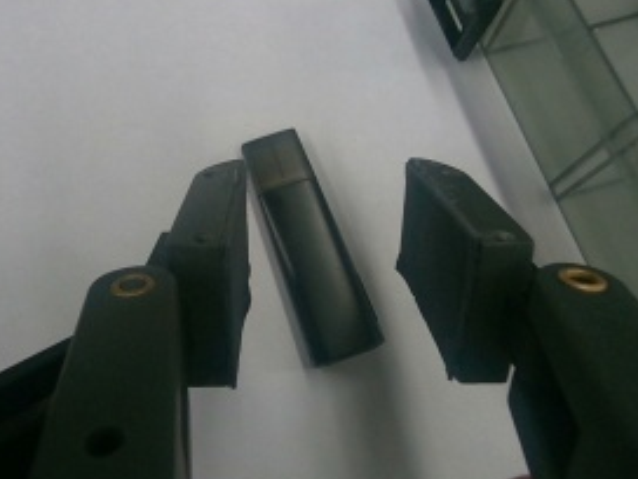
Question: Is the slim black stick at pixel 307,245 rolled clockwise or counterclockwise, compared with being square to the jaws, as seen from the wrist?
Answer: counterclockwise

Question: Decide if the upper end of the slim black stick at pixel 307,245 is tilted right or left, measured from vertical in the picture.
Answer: left

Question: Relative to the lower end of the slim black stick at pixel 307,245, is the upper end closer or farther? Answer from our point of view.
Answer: farther

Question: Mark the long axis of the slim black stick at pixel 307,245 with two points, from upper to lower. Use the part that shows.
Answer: 268,135 and 348,358

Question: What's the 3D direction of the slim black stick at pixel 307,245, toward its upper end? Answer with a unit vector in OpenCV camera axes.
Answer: x=-0.34, y=-0.91, z=0.23

